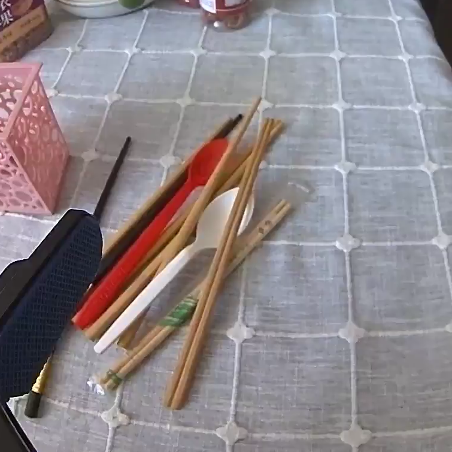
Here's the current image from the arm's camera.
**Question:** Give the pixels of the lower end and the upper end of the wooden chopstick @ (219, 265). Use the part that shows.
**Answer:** (172, 408) and (269, 120)

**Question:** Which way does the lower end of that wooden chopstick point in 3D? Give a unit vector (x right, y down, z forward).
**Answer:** (-0.31, 0.88, -0.37)

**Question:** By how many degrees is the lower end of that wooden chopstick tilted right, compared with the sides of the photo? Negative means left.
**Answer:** -19

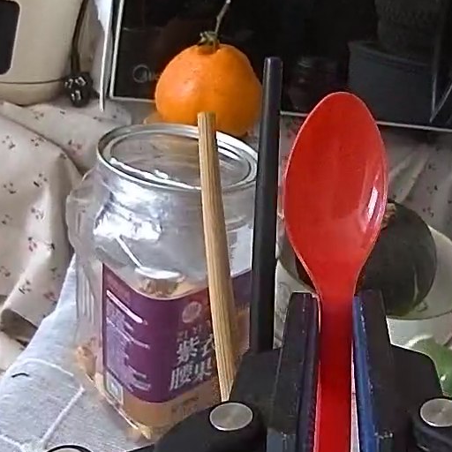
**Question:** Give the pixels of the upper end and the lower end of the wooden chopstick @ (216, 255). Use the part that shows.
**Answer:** (206, 111) and (233, 399)

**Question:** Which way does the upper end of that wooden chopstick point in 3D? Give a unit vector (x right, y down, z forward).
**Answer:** (-0.08, -0.99, -0.09)

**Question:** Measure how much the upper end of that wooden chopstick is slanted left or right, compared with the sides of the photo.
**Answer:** Left by 5°.

